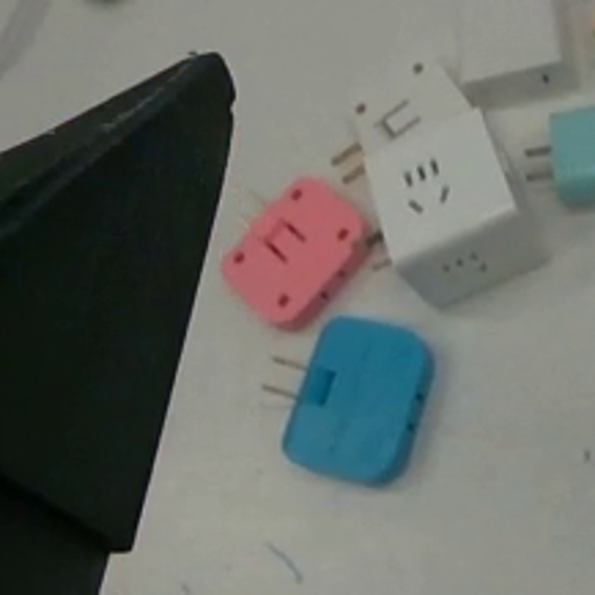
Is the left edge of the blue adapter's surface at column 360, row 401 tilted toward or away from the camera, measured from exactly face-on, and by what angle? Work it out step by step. Normal (right, down, forward): [-0.43, -0.34, -0.84]
Result: 24° away
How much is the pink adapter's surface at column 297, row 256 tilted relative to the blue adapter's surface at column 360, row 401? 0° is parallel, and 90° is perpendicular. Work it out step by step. Normal (right, down, forward): [-0.43, -0.33, -0.84]
Other normal: [-0.43, -0.34, -0.84]
Result: 1°
